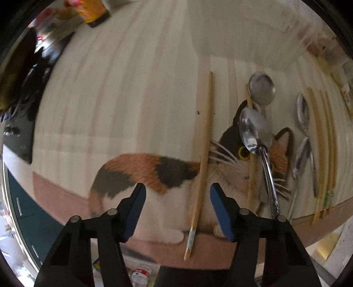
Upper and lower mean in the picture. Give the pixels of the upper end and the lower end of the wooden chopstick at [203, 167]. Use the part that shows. [210, 71] and [186, 260]
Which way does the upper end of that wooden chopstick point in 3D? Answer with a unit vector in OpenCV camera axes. x=0.12, y=-0.99, z=0.09
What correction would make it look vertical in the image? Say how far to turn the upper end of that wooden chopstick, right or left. turn it left by 7°
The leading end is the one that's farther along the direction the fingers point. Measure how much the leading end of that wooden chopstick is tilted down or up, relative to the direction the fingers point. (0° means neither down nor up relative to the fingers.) up by 72°
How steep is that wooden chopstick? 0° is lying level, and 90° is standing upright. 0°
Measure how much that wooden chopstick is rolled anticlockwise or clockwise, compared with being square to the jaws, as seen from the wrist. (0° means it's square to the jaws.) clockwise by 7°
